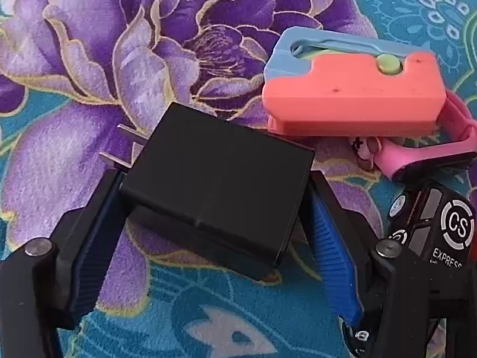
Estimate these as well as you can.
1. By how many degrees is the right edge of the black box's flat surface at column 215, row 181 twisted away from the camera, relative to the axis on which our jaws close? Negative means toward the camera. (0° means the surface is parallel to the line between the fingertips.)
1
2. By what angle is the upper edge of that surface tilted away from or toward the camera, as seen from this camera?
27° away
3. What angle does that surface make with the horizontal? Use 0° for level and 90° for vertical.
8°
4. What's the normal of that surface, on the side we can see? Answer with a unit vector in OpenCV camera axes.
[0.09, -0.45, -0.89]
